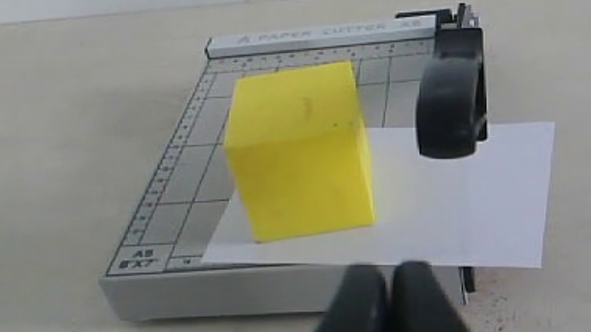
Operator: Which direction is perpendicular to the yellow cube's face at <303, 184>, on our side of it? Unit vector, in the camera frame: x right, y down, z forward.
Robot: (-0.02, 0.62, -0.79)
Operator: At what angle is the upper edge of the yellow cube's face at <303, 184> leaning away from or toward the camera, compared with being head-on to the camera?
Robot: Toward by 40 degrees.
